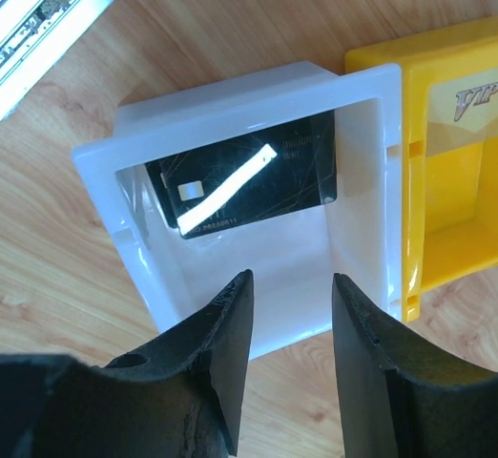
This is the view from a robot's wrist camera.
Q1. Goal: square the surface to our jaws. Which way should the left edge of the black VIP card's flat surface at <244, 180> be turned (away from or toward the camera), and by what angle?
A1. Turn it 18 degrees away from the camera.

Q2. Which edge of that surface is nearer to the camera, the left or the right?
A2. Left.

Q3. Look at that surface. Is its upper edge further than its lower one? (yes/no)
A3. No.

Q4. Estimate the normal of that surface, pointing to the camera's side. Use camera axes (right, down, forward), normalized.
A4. [0.21, 0.54, -0.81]

